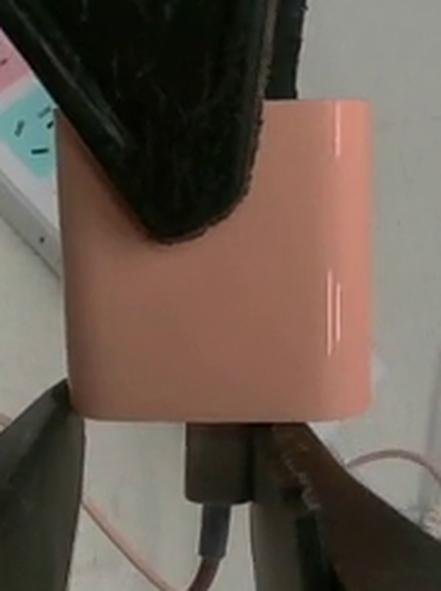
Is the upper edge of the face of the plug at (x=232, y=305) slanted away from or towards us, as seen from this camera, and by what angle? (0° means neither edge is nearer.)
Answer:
9° towards
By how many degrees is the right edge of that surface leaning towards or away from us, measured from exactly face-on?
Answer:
1° away
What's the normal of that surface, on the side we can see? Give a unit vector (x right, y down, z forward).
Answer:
[0.01, 0.15, -0.99]
